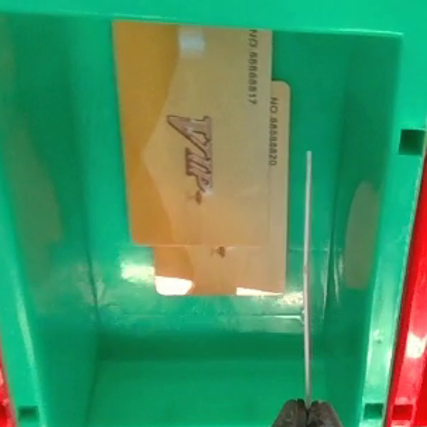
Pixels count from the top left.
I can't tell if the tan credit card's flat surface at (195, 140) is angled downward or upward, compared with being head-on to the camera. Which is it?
Down.
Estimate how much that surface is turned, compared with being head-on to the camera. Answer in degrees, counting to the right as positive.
-4
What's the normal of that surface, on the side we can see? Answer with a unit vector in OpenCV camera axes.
x=-0.05, y=0.34, z=-0.94
